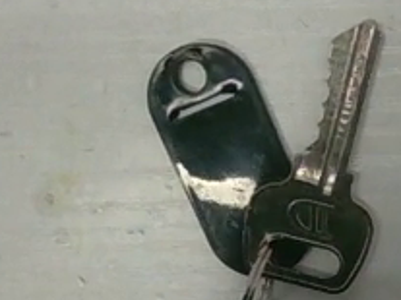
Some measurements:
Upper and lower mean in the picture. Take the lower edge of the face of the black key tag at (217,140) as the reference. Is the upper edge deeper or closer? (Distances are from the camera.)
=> closer
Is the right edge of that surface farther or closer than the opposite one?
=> closer
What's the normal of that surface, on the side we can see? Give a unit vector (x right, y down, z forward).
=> x=-0.33, y=0.22, z=-0.92
